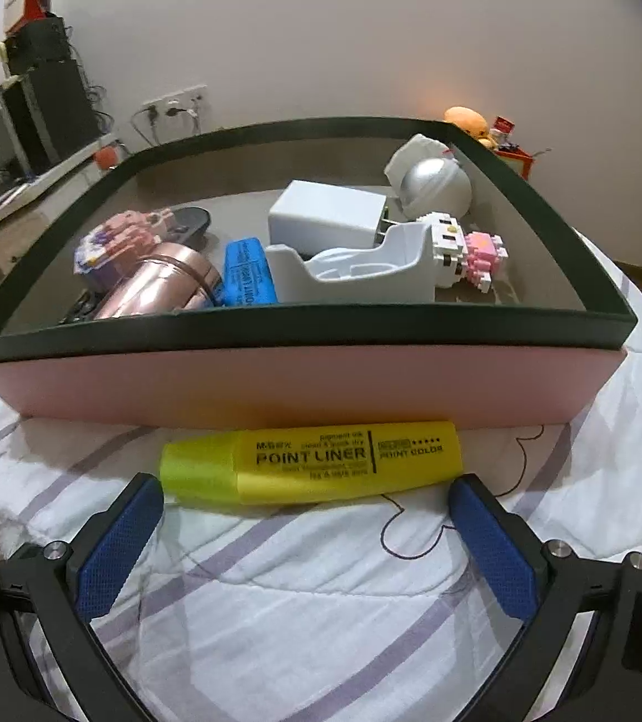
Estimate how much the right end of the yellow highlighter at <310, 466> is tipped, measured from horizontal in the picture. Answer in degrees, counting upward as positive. 5
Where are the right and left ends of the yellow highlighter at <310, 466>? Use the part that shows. <460, 448> and <159, 472>
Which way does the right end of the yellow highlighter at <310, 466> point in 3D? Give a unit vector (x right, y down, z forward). [1.00, -0.09, 0.02]
